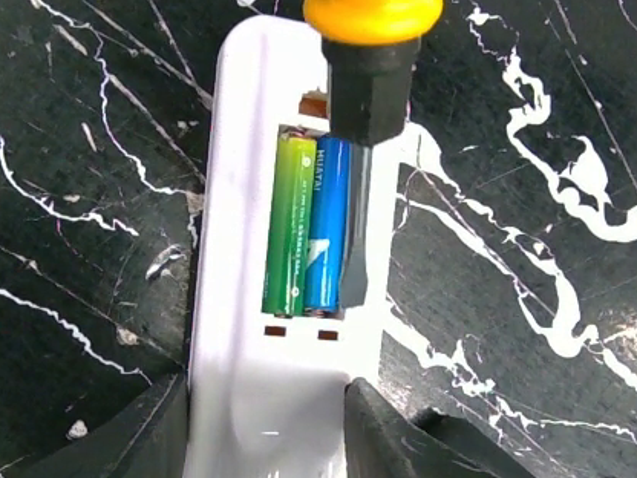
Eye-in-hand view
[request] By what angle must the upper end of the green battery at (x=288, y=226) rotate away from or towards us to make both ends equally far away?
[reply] turn it 7° towards us
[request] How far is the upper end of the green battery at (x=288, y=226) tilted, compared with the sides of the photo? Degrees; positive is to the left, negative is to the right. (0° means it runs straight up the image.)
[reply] -5
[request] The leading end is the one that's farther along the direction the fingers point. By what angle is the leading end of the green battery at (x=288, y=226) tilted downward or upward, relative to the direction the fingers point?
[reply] 42° up
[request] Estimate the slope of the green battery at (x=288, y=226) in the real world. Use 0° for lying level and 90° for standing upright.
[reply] 1°
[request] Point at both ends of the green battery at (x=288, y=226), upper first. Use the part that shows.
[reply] (x=297, y=134) and (x=280, y=315)
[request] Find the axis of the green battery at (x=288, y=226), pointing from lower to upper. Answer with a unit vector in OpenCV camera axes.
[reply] (0.09, -0.99, 0.10)
